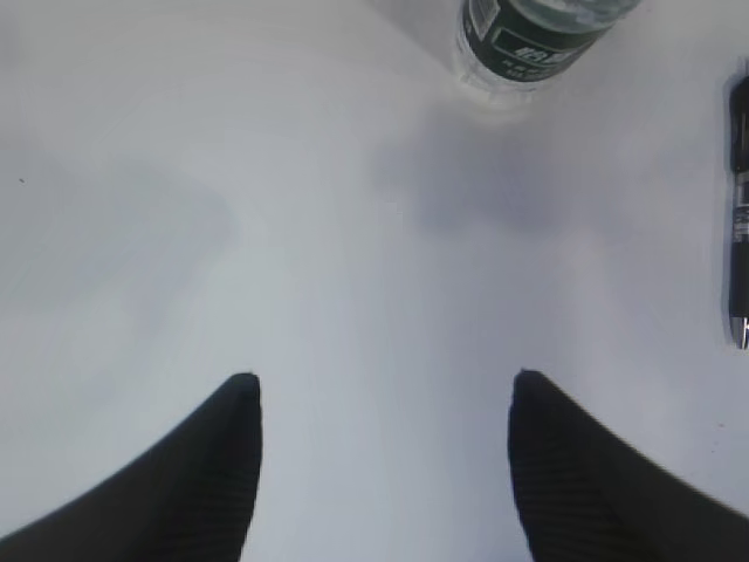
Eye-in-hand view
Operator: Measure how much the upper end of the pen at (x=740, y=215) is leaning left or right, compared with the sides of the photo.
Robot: 0 degrees.
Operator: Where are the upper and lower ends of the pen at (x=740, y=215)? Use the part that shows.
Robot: (x=740, y=77) and (x=739, y=349)
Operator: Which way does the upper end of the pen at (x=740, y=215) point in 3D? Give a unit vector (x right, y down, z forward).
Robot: [0.01, -1.00, -0.02]
